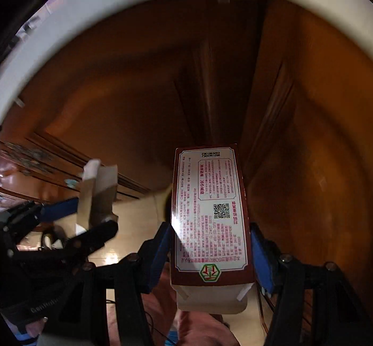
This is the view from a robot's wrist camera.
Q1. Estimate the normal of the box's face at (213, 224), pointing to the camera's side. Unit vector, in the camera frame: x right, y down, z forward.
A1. (-0.21, -0.50, -0.84)

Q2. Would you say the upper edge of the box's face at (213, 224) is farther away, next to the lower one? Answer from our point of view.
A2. Yes

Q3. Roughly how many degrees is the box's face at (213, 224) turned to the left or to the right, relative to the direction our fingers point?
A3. Left by 7°

